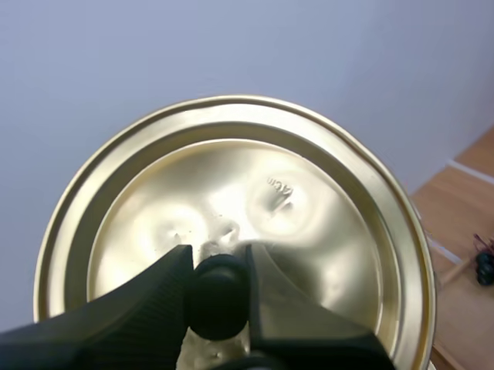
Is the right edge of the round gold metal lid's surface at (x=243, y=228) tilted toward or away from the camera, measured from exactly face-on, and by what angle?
toward by 5°
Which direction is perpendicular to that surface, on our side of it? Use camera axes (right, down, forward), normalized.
[-0.08, -0.06, -1.00]
